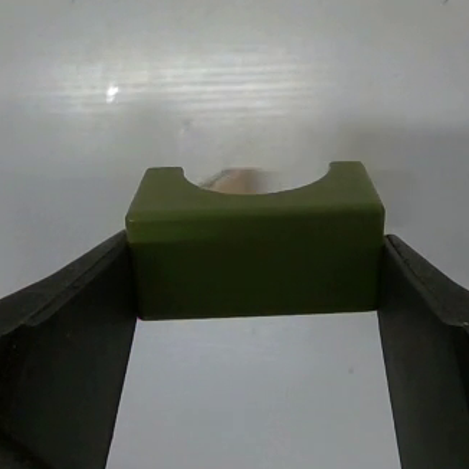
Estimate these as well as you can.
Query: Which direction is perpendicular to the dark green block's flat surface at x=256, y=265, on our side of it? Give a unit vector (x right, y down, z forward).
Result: [-0.04, 0.48, -0.87]
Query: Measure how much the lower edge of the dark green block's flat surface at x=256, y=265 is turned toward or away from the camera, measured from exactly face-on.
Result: 32° away.
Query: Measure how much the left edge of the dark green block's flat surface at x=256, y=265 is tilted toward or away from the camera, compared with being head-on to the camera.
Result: 0°.
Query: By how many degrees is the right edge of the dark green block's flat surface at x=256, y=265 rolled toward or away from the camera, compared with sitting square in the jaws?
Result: 2° away.
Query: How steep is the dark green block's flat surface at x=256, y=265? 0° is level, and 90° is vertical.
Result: 18°.
